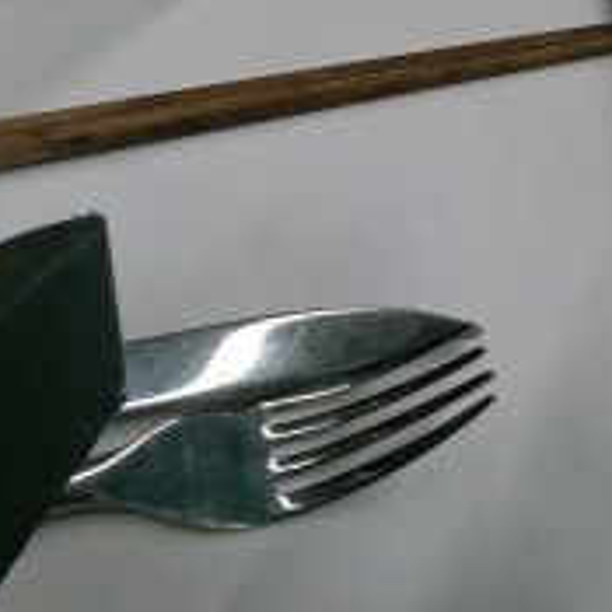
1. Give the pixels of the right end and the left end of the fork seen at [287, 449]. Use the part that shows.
[496, 396] and [50, 509]
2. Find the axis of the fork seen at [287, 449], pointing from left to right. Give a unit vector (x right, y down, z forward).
x=0.97, y=-0.17, z=0.19
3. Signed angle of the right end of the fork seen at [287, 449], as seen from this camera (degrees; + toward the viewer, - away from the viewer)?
-9
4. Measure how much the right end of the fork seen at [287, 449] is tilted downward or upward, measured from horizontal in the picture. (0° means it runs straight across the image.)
14 deg upward
